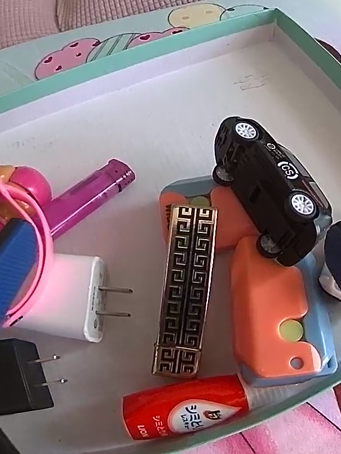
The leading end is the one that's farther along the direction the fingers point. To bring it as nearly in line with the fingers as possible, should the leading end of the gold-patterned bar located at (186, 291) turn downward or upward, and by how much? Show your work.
Ends: upper (197, 204); lower (174, 377)
Axis, lower to upper (right, down, forward): x=0.13, y=-0.99, z=0.04
Fingers: x=0.02, y=-0.54, z=0.84
Result: turn it 55 deg downward
